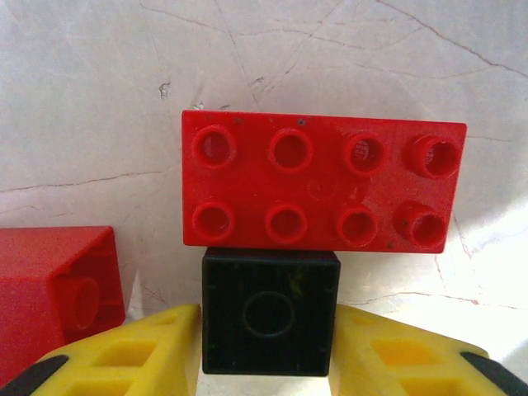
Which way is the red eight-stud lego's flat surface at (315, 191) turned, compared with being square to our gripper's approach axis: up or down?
Up.
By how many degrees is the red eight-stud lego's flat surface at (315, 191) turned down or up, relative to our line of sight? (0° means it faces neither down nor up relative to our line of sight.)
Down by 10°.
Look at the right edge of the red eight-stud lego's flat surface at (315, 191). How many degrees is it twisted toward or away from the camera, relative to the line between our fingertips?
Away from the camera by 1°.
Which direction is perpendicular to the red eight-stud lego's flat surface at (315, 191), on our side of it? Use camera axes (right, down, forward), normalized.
(0.03, 0.20, -0.98)
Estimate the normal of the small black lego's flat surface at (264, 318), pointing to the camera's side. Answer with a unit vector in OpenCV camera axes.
(0.01, 0.20, -0.98)
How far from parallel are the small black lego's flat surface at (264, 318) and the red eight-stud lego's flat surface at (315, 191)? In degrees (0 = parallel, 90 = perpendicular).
1°.
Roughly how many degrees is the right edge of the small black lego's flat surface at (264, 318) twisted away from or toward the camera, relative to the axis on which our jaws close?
0°.
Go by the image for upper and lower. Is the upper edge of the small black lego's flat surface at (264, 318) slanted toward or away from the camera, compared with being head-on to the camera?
Toward the camera.
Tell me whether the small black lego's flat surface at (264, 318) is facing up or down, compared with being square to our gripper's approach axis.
Up.
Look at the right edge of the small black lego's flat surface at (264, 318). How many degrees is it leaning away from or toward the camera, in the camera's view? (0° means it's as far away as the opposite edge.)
Away from the camera by 1°.
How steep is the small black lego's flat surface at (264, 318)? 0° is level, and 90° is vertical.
2°.
